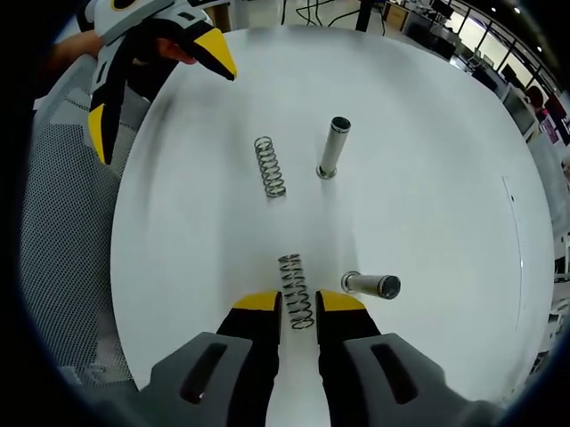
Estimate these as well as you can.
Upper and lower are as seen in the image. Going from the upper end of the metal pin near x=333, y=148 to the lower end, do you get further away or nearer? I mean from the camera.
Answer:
further away
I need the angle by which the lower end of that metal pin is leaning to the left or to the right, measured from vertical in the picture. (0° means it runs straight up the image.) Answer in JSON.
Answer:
{"direction": "left", "degrees": 17}
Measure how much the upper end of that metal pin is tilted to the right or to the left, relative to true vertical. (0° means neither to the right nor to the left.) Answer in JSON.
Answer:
{"direction": "none", "degrees": 0}
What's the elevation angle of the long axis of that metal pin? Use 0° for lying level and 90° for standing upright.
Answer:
88°
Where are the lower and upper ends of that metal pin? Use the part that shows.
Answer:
x=323, y=179 and x=342, y=117
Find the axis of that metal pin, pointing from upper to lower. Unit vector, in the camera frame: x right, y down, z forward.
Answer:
(0.04, 0.28, 0.96)
